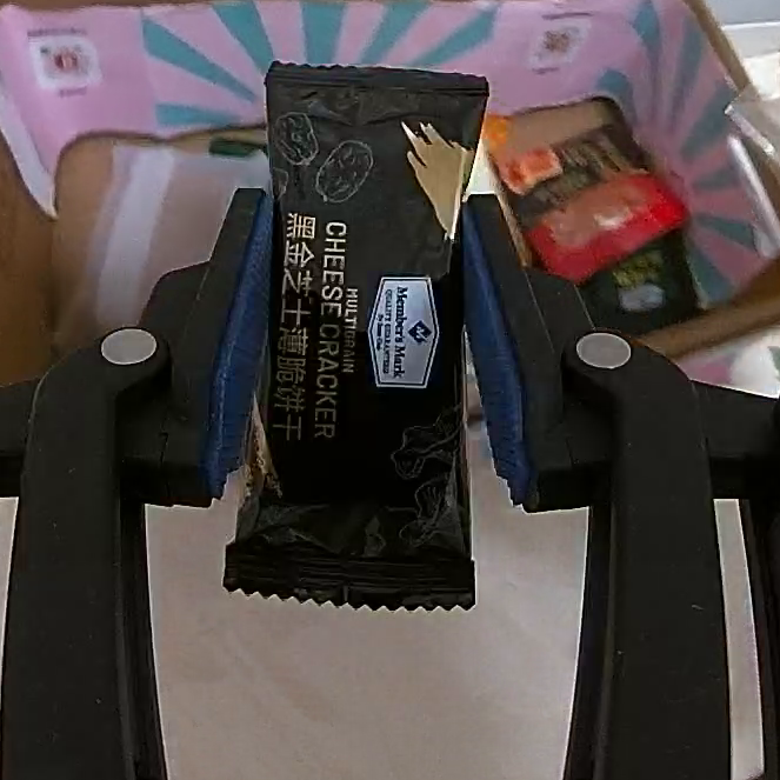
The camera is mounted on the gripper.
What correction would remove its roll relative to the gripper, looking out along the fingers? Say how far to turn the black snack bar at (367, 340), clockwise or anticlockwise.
Turn it anticlockwise by 4°
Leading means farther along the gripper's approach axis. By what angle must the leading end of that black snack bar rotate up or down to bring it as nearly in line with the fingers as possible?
Turn it down by 49°
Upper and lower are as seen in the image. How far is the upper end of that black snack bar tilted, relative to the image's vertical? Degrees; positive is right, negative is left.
3
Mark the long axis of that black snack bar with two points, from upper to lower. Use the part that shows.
(380, 69) and (351, 605)
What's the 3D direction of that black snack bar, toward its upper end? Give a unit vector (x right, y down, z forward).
[0.05, -1.00, -0.05]
